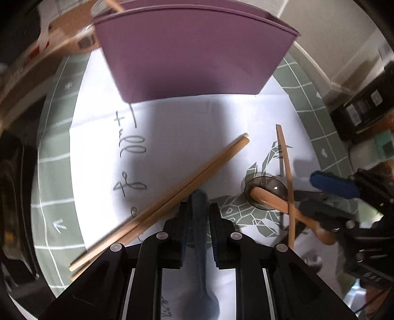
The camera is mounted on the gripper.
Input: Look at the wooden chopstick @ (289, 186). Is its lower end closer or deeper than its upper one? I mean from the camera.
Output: closer
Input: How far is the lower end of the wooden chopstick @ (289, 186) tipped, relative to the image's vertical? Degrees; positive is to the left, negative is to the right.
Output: -6
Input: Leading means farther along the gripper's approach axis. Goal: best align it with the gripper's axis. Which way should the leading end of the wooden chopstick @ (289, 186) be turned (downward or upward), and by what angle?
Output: turn it 50 degrees down
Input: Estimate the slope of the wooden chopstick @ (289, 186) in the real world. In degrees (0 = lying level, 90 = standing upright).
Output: 9 degrees
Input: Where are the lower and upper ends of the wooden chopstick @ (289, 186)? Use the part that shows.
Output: (291, 249) and (277, 124)
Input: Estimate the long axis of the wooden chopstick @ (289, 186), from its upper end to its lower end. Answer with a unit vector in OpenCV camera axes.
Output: x=-0.09, y=0.89, z=-0.45
